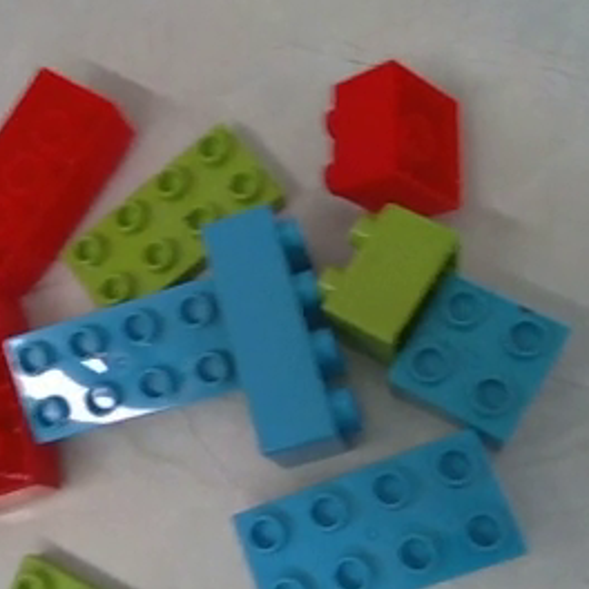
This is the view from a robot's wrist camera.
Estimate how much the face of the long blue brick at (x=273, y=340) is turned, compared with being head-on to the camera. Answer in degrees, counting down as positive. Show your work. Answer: Normal (right, down, forward): (-0.17, -0.29, -0.94)
Result: -14
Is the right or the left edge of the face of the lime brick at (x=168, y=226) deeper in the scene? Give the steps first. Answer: Normal (right, down, forward): (-0.17, -0.29, -0.94)
Result: Left.
